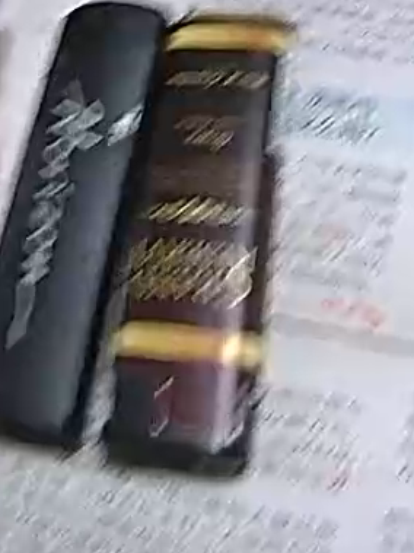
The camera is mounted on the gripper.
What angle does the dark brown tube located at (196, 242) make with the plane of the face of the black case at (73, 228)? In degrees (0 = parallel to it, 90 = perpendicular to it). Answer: 2 deg
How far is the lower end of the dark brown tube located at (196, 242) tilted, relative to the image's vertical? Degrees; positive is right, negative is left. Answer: -5
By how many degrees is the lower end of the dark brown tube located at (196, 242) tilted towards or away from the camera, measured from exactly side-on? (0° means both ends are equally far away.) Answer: 22 deg towards
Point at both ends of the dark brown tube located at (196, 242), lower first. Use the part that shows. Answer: (179, 471) and (219, 12)
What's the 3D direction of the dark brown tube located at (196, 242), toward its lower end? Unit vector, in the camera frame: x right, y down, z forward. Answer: x=-0.08, y=0.94, z=-0.32
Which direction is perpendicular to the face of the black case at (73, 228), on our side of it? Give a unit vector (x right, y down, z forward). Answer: x=-0.19, y=-0.29, z=-0.94
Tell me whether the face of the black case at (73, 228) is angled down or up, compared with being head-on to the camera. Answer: up
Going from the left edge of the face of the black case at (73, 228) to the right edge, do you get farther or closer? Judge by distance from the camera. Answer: closer
